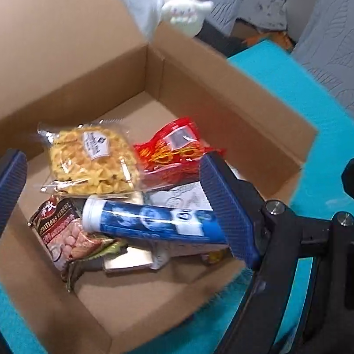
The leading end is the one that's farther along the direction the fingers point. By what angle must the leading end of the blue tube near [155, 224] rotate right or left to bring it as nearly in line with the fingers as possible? Turn it right by 73 degrees.
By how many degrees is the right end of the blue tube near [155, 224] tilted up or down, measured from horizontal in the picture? Down by 8 degrees.
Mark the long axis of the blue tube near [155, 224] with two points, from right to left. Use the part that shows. [229, 230] and [82, 211]
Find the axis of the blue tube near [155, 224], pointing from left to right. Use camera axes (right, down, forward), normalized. (0.99, 0.12, 0.02)
